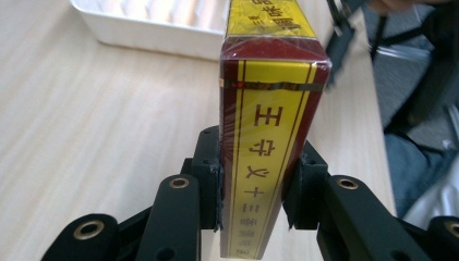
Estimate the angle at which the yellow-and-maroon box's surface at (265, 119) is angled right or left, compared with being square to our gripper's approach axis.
left by 2 degrees
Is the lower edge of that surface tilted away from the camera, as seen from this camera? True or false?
true
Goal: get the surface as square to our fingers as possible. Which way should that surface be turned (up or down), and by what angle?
turn it up by 21 degrees
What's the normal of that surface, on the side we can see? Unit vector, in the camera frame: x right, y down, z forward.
x=-0.03, y=0.63, z=-0.78
